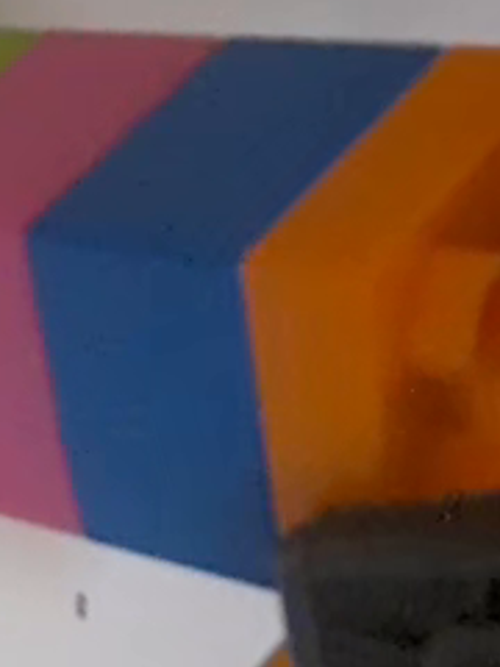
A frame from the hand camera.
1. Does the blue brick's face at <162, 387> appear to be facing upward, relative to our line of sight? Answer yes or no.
No.
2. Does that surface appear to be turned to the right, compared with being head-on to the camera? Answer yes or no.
No.
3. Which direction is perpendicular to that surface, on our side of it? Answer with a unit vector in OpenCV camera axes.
x=-0.35, y=0.57, z=-0.74
